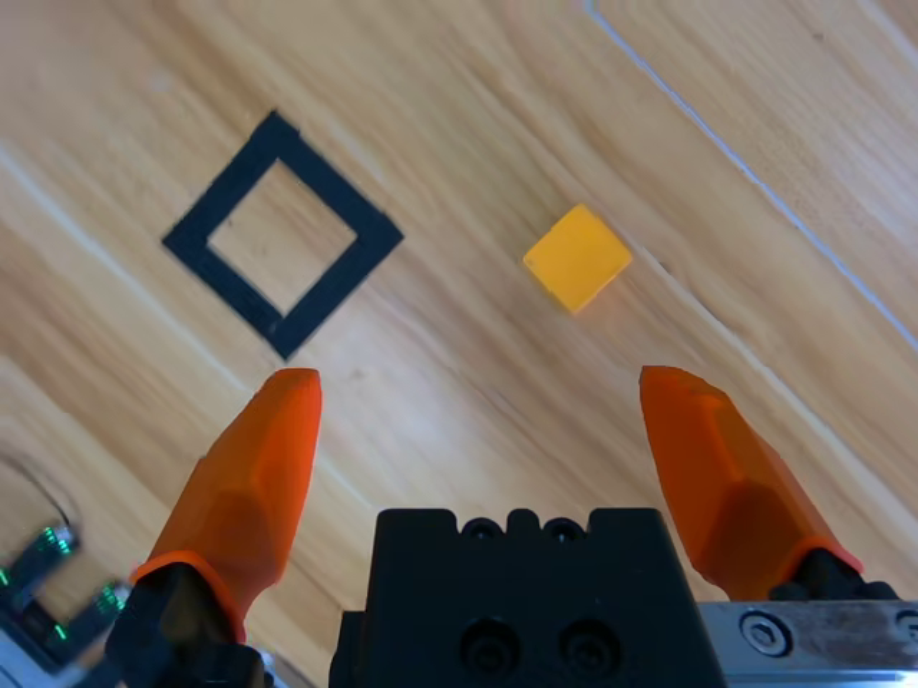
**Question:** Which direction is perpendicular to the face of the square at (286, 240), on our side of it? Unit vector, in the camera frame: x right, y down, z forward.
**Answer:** [-0.06, 0.10, -0.99]

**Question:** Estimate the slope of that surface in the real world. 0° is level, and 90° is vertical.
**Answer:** 0 degrees.

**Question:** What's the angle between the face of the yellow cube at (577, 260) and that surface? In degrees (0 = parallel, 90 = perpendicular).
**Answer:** 1 degree.

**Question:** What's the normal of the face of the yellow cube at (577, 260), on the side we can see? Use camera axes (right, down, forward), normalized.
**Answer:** [-0.07, 0.12, -0.99]

